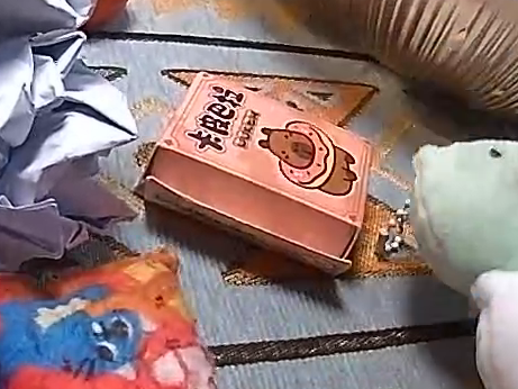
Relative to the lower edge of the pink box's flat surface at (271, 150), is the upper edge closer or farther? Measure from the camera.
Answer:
Farther.
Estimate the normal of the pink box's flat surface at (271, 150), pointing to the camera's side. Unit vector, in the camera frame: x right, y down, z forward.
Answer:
[0.31, -0.69, -0.65]
